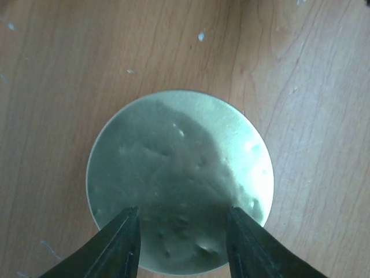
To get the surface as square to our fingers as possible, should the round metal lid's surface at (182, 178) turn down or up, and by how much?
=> Turn it down by 23°
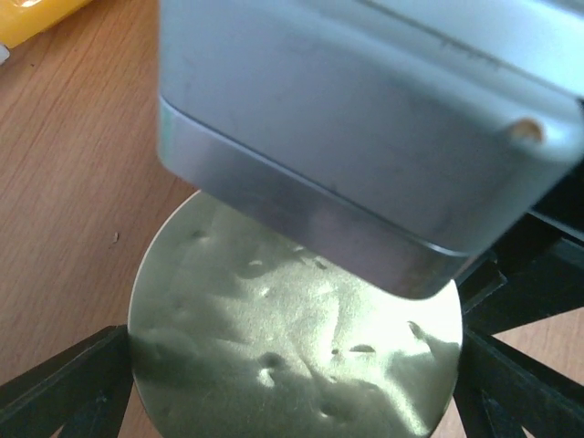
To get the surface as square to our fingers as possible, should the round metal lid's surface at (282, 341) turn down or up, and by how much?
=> Turn it down by 40°
